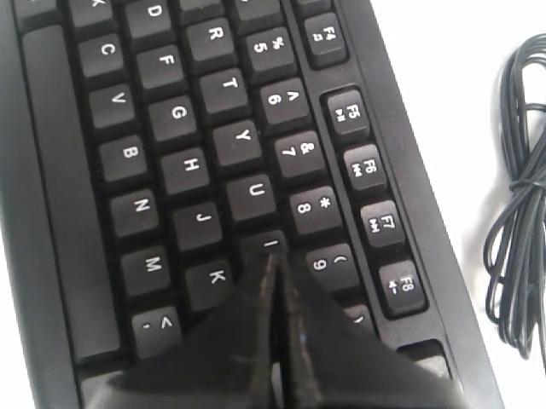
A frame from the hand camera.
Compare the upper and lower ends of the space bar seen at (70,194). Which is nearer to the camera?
the lower end
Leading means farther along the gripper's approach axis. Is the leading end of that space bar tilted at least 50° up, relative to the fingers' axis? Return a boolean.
true
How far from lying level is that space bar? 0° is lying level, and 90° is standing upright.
0°
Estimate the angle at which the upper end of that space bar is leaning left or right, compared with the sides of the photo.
left by 10°
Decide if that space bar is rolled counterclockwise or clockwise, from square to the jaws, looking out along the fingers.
counterclockwise
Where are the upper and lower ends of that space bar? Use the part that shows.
(39,25) and (99,356)
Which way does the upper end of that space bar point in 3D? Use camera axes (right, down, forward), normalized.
[-0.25, -0.96, 0.13]
